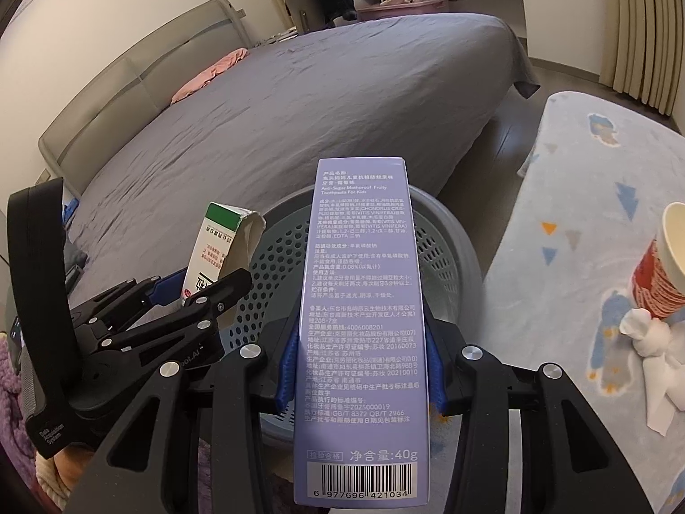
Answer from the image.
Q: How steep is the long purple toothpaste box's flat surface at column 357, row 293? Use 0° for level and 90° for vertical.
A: 15 deg
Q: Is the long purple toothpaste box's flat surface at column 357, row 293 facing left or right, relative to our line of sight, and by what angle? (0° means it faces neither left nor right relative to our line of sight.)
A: 2 deg left
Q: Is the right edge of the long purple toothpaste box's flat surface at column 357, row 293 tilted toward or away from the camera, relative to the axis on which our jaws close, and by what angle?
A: 2 deg toward
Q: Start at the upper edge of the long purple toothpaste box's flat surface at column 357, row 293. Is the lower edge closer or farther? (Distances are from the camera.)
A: Closer
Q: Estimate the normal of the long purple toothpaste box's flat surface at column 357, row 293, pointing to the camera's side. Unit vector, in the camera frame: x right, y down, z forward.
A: [-0.08, -0.48, -0.87]
